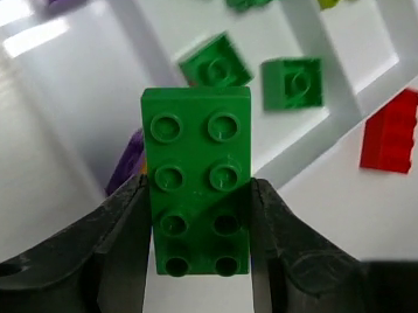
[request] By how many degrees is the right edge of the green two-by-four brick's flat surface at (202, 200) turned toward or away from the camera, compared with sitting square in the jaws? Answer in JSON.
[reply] {"direction": "away", "degrees": 2}
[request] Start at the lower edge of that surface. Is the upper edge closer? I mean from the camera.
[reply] Yes
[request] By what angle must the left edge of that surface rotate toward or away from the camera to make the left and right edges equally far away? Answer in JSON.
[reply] {"turn": "none", "degrees": 0}
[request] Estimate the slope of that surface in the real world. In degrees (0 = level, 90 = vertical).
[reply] 30°
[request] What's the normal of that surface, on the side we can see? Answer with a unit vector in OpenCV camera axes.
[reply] (0.01, 0.39, -0.92)
